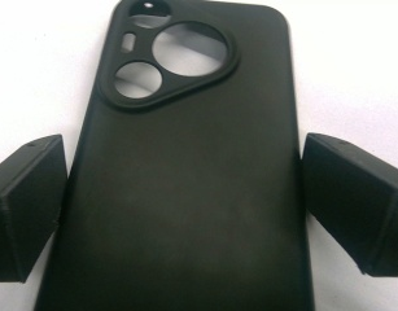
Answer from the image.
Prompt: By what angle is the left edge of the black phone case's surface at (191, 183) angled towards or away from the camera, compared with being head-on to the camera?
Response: Towards by 6 deg

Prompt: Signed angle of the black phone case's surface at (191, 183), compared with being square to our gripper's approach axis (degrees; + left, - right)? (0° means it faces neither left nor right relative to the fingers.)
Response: 1

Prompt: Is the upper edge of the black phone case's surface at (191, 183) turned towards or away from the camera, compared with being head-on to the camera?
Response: Away

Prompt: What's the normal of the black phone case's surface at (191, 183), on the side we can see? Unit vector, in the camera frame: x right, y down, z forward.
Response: (0.11, -0.43, -0.89)

